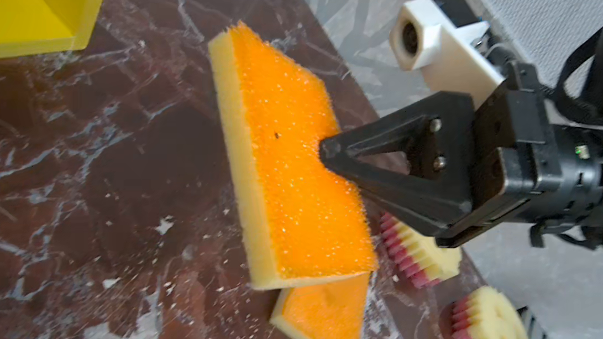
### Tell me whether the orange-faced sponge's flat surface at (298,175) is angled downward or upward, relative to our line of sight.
Up.

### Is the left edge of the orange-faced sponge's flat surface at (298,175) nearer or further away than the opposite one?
Nearer.

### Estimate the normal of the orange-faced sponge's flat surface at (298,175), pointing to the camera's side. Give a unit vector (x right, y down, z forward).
[0.73, -0.40, -0.56]

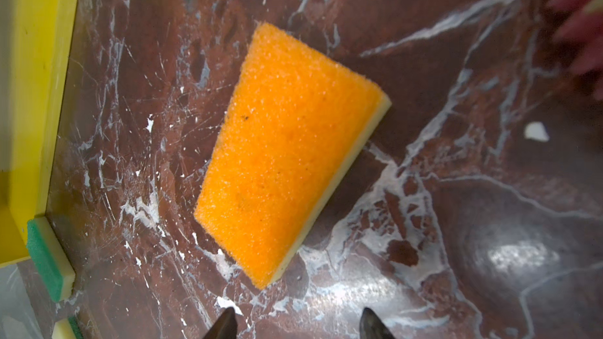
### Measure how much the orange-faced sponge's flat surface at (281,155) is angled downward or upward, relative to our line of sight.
2 degrees down.

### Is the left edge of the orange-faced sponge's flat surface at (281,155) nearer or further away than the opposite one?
Further away.

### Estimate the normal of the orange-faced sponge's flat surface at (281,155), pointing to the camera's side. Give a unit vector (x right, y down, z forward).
[-0.46, 0.07, -0.88]

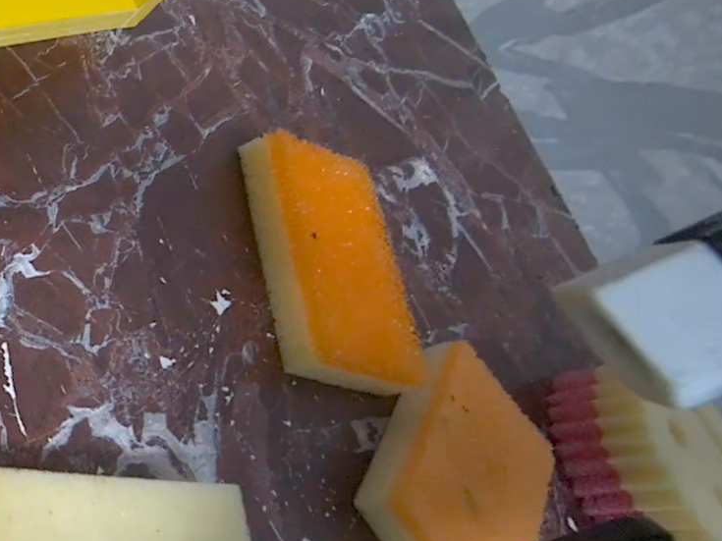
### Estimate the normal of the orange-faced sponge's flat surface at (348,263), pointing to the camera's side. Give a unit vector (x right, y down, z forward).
[0.81, -0.37, -0.45]

